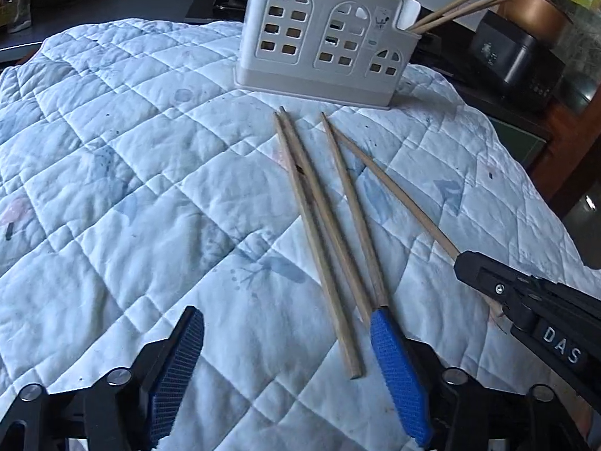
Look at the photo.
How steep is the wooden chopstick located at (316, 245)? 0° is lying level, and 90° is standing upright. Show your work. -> Ends: upper (273, 113); lower (356, 378)
Axis, lower to upper (right, down, forward): x=-0.23, y=-0.77, z=0.59
Up: x=0.25, y=-0.64, z=-0.73
Result: 0°.
